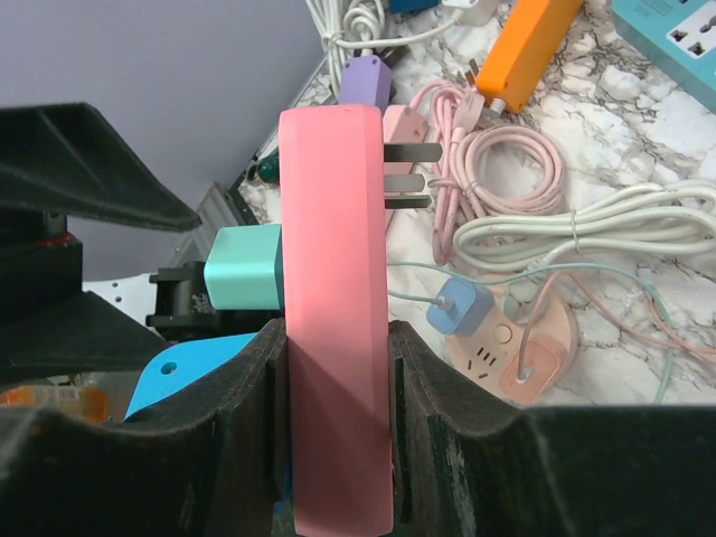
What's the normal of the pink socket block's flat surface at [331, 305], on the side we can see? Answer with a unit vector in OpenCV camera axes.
(-0.04, 0.00, -1.00)

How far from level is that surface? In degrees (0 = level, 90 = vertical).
39 degrees

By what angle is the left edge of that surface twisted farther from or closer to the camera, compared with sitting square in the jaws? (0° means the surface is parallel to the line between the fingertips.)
farther by 2 degrees

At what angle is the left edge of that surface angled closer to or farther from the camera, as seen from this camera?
farther by 6 degrees

